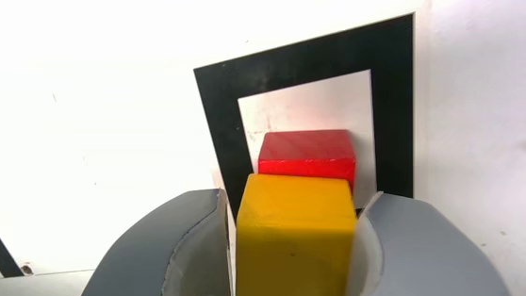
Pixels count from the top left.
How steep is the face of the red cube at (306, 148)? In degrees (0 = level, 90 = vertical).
89 deg.
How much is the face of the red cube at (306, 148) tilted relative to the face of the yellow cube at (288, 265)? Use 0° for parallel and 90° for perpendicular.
82 deg.
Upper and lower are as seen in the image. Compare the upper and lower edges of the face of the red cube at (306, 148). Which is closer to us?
The lower edge.
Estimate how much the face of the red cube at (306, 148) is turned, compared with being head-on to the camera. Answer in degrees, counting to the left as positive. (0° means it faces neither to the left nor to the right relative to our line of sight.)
1
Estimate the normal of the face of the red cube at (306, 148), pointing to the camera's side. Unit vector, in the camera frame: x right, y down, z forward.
x=-0.06, y=-0.95, z=-0.32
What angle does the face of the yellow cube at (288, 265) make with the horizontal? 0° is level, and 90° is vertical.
8 deg.
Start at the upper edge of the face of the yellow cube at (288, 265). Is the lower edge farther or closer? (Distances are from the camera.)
Farther.
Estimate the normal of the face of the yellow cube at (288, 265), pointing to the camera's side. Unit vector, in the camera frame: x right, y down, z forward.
x=-0.09, y=0.20, z=-0.98
